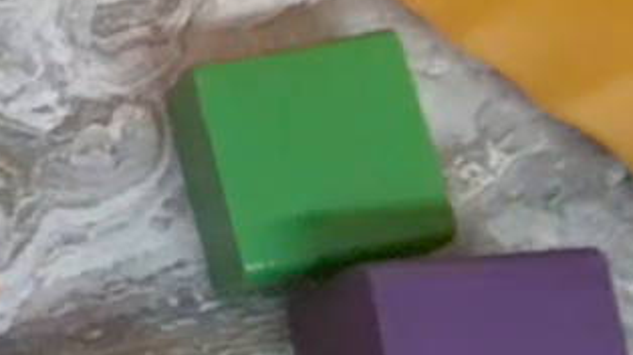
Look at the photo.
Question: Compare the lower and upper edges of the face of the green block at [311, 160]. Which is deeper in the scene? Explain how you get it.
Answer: Normal (right, down, forward): (0.32, -0.23, -0.92)
Result: upper

